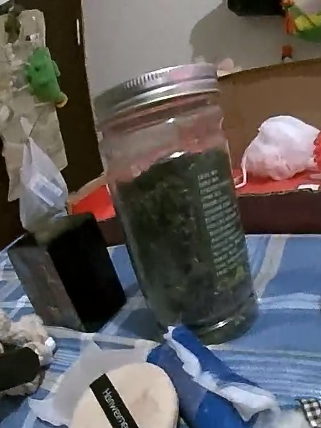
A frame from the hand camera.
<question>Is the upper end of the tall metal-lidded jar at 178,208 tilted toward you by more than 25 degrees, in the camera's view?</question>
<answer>no</answer>
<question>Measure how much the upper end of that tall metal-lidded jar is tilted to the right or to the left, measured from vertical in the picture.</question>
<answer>left by 13 degrees</answer>
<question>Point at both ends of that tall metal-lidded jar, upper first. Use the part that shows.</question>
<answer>154,70 and 216,345</answer>
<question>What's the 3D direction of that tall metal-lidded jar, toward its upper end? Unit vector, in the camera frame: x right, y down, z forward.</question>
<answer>x=-0.28, y=-0.94, z=-0.21</answer>
